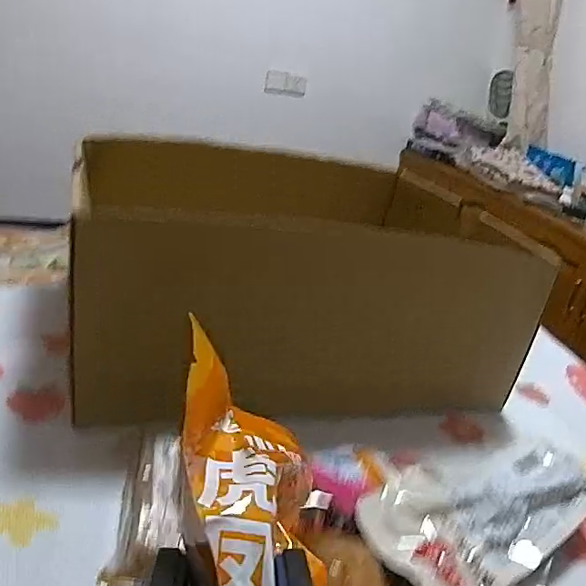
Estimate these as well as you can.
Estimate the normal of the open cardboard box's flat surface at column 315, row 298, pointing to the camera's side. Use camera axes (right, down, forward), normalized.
x=0.33, y=0.45, z=-0.83
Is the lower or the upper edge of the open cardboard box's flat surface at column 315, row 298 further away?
The lower edge.
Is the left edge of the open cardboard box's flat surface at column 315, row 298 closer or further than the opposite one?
Closer.
